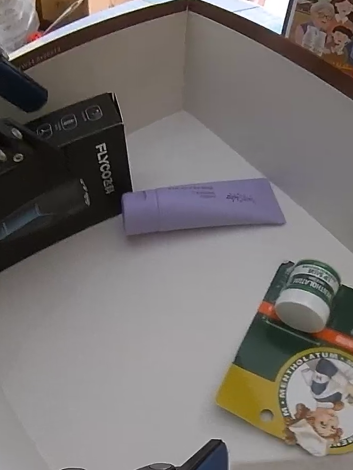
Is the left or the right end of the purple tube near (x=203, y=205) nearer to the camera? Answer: the left end
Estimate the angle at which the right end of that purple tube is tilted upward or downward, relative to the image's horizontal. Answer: upward by 6°
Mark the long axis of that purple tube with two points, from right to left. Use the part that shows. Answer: (x=284, y=199) and (x=122, y=216)
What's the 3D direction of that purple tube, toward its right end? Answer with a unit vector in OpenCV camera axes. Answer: [0.96, -0.12, 0.25]
